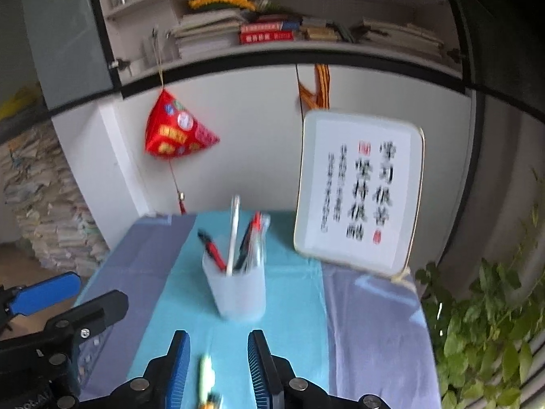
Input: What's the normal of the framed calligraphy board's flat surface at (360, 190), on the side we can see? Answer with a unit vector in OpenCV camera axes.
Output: x=-0.37, y=0.06, z=-0.93
